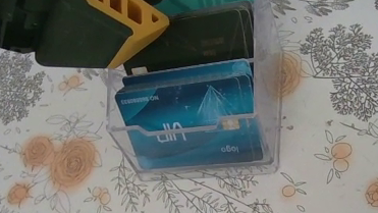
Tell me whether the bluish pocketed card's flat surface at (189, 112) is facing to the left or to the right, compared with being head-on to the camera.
To the left

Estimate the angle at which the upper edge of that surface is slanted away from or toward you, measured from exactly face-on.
12° toward me

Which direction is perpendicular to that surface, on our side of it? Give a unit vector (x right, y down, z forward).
x=-0.38, y=0.18, z=-0.91

